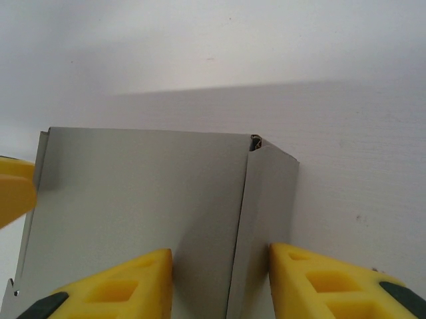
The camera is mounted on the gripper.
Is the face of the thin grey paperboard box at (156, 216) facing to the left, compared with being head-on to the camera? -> Yes.
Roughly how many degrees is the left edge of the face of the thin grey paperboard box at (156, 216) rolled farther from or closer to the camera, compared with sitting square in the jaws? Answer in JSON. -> {"direction": "farther", "degrees": 31}
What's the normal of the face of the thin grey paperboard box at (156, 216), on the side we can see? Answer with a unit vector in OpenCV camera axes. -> x=-0.53, y=-0.17, z=-0.83
